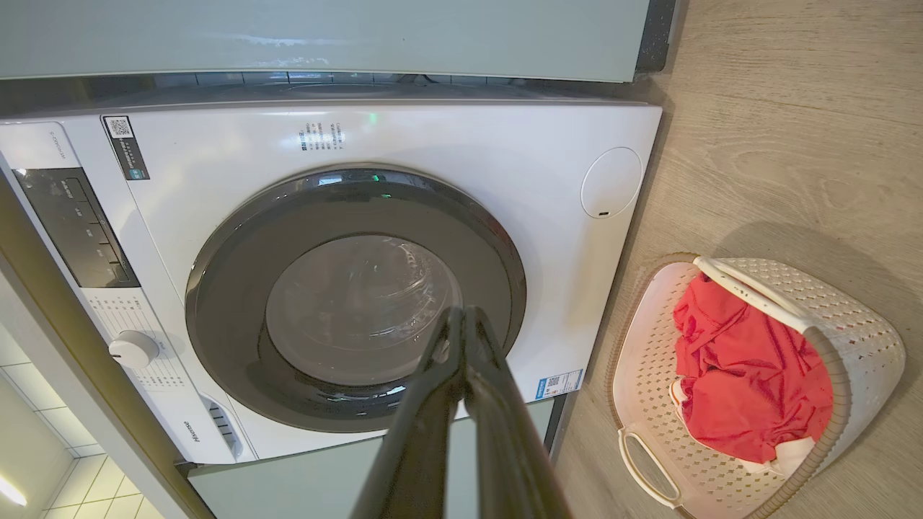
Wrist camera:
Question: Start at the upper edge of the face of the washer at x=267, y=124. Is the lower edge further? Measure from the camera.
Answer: Yep.

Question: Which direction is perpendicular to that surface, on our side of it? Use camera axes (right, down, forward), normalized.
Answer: x=0.26, y=0.48, z=-0.84

